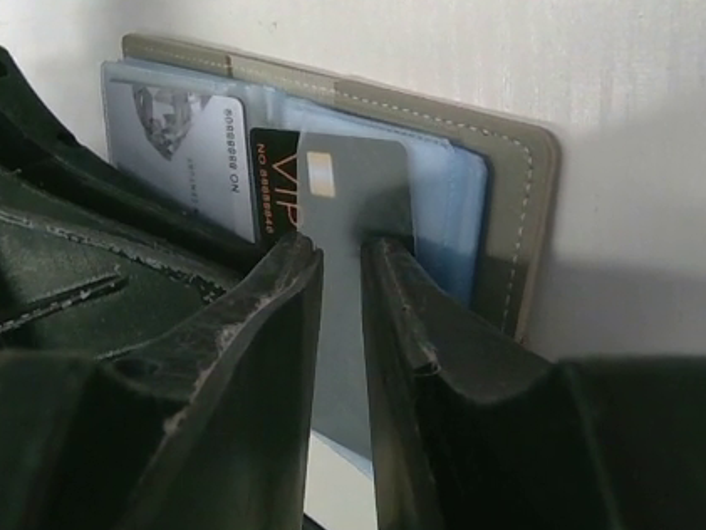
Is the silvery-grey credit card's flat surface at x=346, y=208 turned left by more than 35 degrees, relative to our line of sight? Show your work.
Normal (right, down, forward): [-0.70, 0.27, -0.66]
Result: yes
